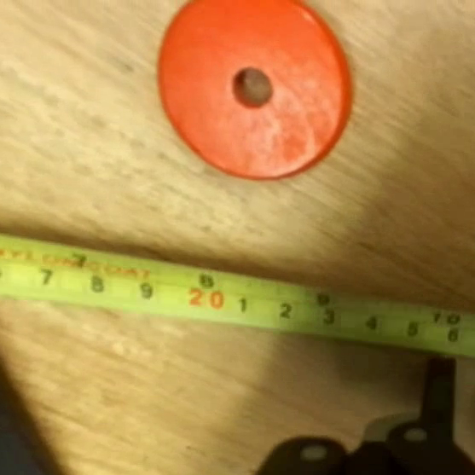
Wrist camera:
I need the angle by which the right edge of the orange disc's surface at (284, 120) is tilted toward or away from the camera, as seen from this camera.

5 degrees toward

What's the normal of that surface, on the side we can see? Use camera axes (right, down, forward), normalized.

(-0.15, 0.31, -0.94)

